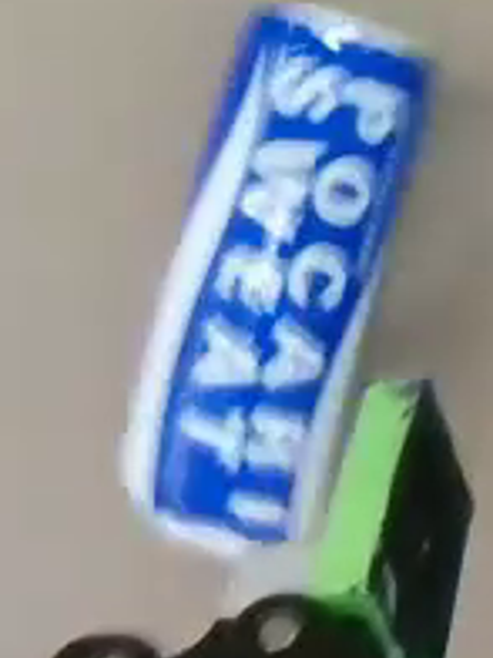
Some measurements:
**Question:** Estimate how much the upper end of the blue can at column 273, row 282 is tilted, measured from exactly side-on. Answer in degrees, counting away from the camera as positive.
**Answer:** -4

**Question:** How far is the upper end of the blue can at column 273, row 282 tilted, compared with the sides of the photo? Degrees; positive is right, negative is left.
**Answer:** 16

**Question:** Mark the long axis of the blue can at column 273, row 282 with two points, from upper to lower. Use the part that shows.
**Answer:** column 355, row 19 and column 204, row 549

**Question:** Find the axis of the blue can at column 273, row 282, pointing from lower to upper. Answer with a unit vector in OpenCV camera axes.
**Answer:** (0.28, -0.95, -0.12)

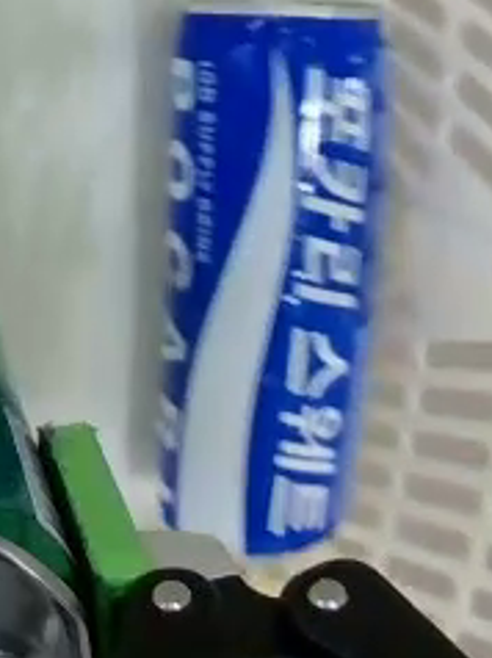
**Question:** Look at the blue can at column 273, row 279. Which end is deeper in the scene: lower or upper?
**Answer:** lower

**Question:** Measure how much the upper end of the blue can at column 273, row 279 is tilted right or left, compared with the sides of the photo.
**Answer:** 4° right

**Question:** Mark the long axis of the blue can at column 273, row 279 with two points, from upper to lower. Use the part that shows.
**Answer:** column 281, row 4 and column 245, row 554

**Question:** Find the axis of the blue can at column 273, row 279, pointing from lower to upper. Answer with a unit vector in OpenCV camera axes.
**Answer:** (0.07, -0.96, -0.29)

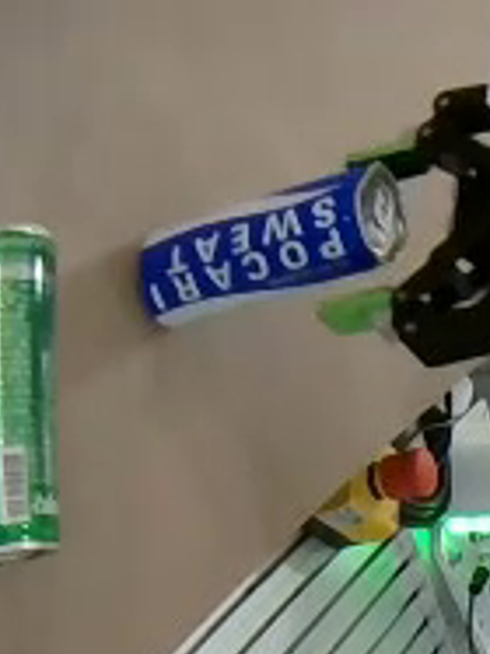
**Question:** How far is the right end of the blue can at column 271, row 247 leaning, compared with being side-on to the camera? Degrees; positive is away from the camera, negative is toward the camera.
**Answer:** -32

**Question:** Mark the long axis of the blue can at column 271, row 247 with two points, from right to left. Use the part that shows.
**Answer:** column 403, row 210 and column 141, row 289

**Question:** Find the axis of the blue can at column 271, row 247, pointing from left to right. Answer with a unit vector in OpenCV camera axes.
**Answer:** (0.81, -0.20, -0.55)

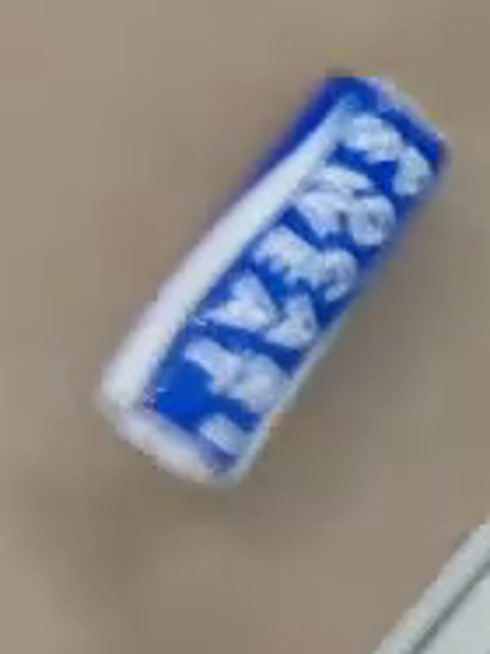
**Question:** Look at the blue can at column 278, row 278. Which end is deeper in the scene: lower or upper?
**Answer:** upper

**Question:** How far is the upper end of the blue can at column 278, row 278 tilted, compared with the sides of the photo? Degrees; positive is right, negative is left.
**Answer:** 35

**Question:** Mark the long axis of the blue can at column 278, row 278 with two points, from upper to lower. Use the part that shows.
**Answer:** column 407, row 100 and column 156, row 461

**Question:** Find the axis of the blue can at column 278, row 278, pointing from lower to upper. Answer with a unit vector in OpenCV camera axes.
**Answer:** (0.55, -0.80, 0.24)

